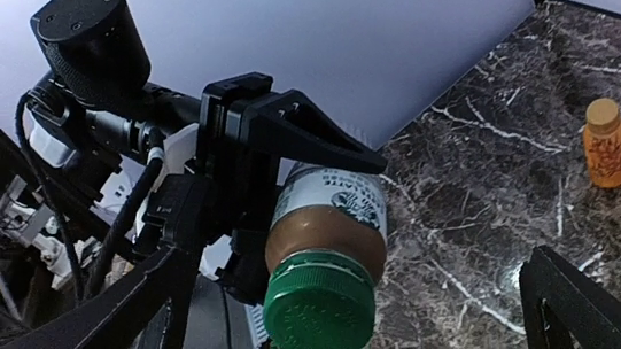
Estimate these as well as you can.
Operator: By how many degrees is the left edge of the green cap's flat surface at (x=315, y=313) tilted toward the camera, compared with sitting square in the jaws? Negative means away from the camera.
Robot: 1
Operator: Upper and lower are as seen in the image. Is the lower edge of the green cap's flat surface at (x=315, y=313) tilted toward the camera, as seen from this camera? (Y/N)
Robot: N
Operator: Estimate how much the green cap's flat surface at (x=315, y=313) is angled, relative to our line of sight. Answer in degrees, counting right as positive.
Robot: -6
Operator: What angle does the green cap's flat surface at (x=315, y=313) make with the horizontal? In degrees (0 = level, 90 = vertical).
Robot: 65 deg
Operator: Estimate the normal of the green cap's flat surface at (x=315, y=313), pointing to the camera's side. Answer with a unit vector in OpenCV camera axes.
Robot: [-0.10, 0.31, -0.95]
